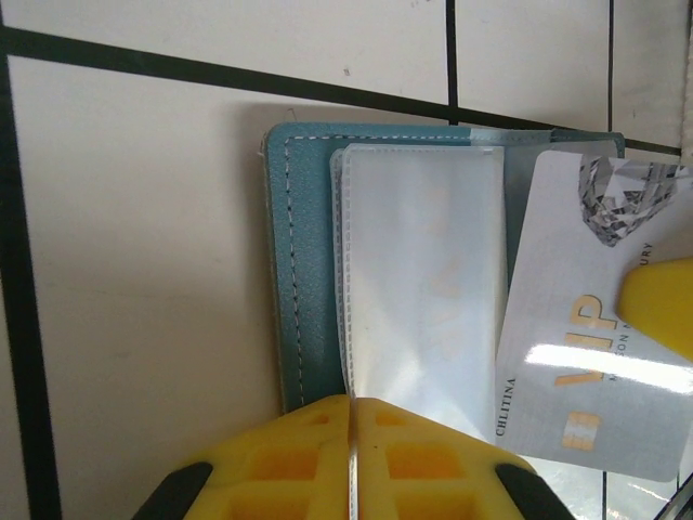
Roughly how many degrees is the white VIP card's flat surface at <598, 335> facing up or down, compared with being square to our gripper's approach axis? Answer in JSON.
{"direction": "up", "degrees": 17}
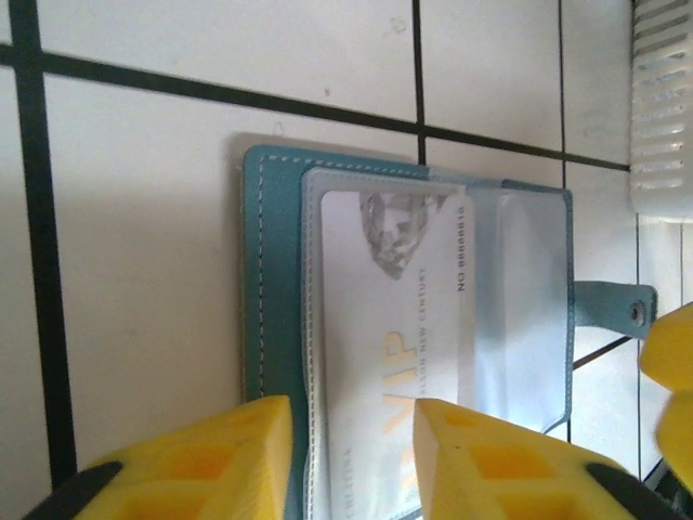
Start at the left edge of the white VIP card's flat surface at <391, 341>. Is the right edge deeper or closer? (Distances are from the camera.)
deeper
